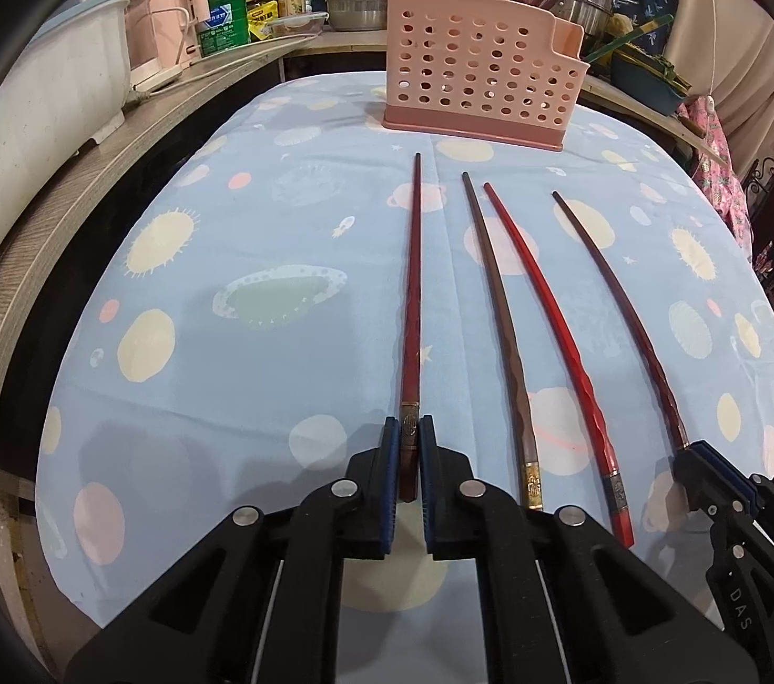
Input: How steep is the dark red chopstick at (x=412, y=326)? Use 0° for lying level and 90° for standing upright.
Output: 0 degrees.
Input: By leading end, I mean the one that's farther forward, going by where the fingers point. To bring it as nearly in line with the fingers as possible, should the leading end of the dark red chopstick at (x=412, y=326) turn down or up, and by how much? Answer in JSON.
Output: {"turn": "down", "degrees": 46}
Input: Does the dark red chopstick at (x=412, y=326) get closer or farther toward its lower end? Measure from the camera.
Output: Closer.
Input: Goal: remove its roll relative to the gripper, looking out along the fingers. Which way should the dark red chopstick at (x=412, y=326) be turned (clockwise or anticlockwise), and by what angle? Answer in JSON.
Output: {"turn": "anticlockwise", "degrees": 3}
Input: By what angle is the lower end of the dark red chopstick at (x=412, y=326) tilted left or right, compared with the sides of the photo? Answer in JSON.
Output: {"direction": "left", "degrees": 2}
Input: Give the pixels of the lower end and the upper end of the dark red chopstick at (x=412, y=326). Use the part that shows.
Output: (x=406, y=501) and (x=417, y=152)
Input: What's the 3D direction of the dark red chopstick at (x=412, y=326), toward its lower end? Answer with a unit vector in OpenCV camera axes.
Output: [-0.07, 0.88, -0.48]
